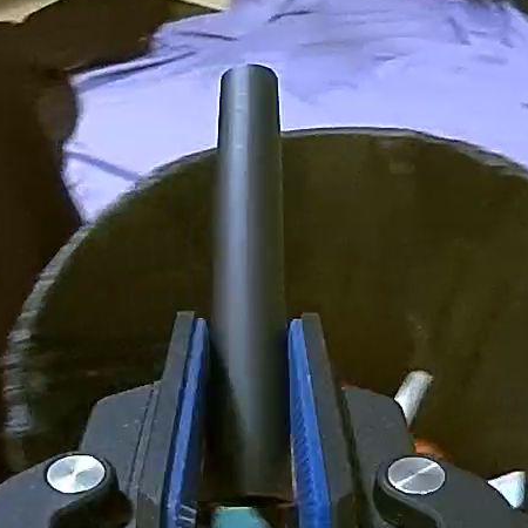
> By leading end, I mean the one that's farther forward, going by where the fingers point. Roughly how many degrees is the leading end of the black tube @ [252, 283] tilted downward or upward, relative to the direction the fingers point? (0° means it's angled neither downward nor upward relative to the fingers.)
35 deg upward
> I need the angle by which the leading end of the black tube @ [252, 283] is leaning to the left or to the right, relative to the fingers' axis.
2 deg to the left
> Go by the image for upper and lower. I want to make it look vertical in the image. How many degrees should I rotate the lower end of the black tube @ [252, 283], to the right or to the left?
turn it 2 deg to the left
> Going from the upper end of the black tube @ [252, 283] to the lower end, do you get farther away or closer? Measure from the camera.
closer
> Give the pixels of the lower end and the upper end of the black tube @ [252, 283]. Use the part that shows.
[259, 500] and [245, 65]
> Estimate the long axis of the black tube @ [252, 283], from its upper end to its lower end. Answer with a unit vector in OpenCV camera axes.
x=0.04, y=0.84, z=-0.54
